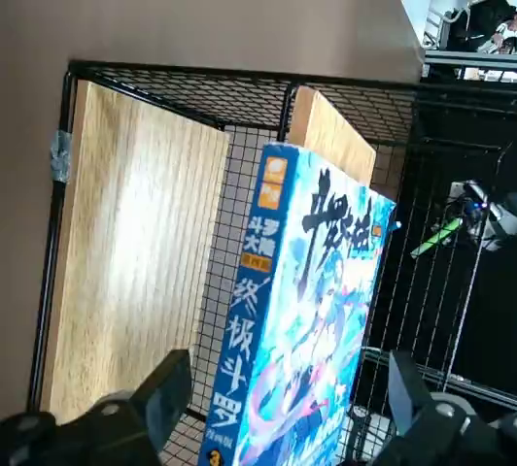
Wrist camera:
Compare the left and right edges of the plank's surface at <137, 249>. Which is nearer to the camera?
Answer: The left edge.
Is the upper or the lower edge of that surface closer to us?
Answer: The upper edge.
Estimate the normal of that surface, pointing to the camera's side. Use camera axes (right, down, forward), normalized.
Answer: [0.85, 0.21, -0.48]
